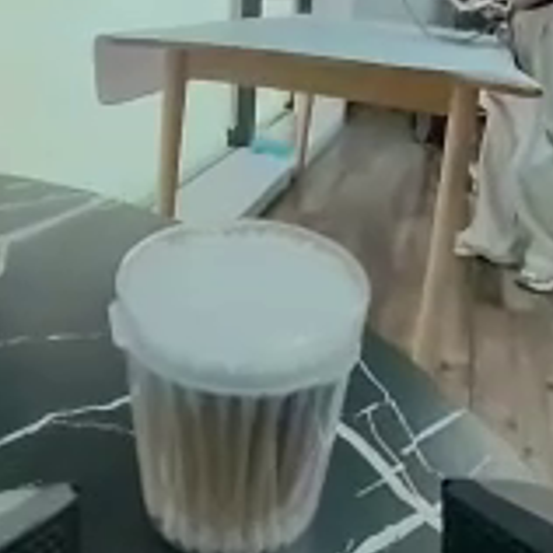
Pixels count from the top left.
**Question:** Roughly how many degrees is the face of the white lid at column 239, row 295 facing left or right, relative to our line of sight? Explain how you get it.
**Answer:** Normal (right, down, forward): x=0.10, y=-0.80, z=-0.59
Result: 5 deg right.

